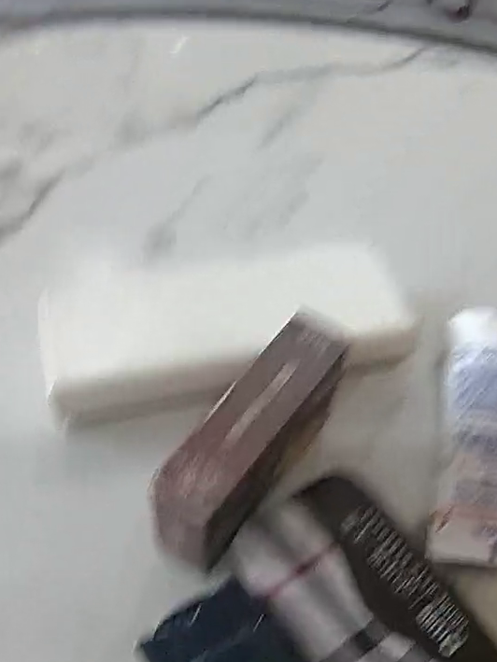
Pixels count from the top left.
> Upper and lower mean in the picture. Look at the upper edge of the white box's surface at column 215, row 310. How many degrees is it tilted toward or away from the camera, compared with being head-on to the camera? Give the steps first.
Normal (right, down, forward): (0.06, -0.63, -0.77)
Result: 41 degrees away
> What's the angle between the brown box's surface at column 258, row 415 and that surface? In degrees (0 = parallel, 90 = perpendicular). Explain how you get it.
Normal (right, down, forward): (0.02, -0.64, -0.77)
Other normal: (0.06, -0.63, -0.77)
Result: 2 degrees
